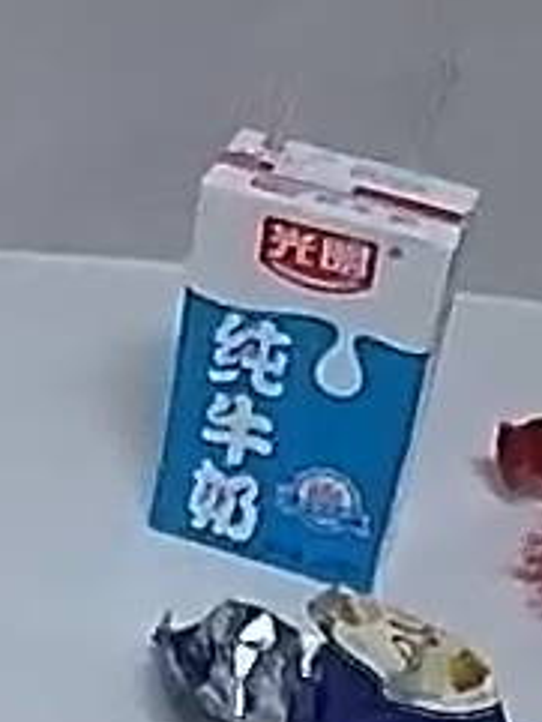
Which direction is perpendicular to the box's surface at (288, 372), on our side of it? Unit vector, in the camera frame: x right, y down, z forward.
[-0.26, 0.43, -0.87]
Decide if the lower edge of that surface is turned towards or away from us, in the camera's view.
away
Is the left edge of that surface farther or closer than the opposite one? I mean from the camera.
farther
